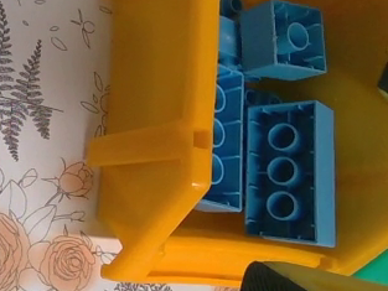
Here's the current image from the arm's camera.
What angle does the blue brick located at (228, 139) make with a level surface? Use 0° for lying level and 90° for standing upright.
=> 2 degrees
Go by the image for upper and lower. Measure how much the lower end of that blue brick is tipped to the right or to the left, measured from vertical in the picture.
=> 2 degrees left
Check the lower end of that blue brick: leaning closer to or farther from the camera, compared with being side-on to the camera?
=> Closer
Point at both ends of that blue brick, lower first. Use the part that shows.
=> (224, 213) and (231, 66)
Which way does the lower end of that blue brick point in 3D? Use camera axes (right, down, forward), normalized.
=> [-0.07, 0.97, -0.25]
